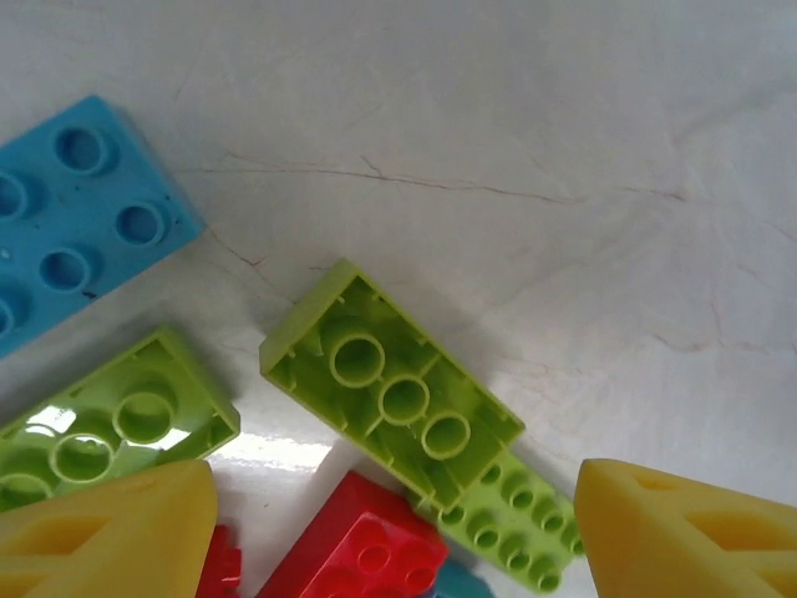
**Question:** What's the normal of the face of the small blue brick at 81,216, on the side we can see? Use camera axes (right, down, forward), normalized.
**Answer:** x=0.32, y=0.24, z=-0.92

